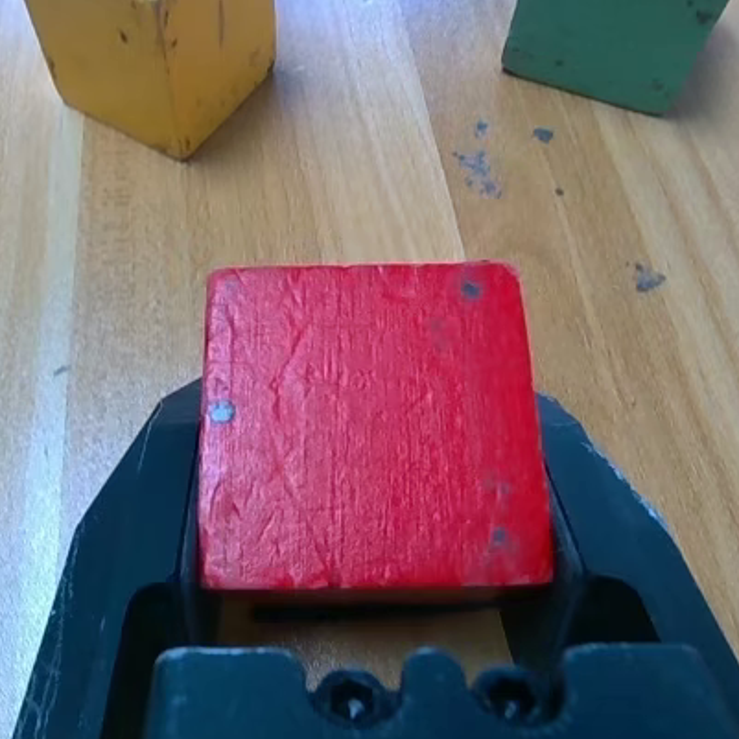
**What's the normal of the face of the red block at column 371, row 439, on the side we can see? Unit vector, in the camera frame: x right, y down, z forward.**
(0.06, -0.35, -0.93)

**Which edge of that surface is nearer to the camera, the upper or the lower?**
Lower.

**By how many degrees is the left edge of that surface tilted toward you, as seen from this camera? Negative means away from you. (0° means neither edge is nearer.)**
4

